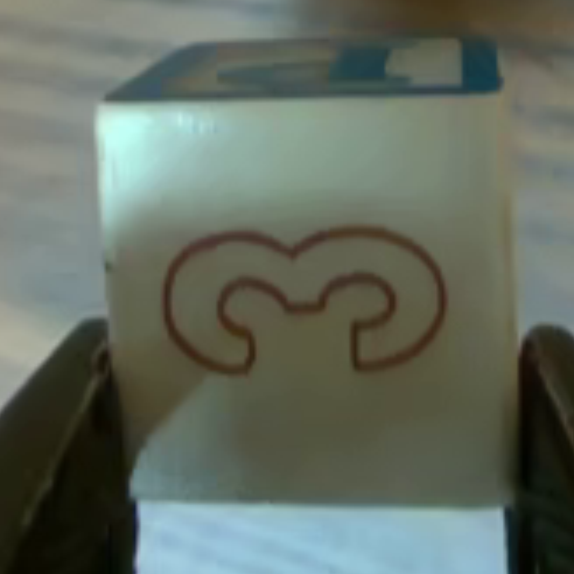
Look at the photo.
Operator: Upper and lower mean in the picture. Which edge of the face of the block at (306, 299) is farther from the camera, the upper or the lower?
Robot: lower
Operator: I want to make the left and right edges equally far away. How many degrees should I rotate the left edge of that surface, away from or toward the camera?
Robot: turn it 6 degrees toward the camera
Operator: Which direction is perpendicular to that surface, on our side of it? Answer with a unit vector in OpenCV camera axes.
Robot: x=-0.11, y=0.37, z=-0.92
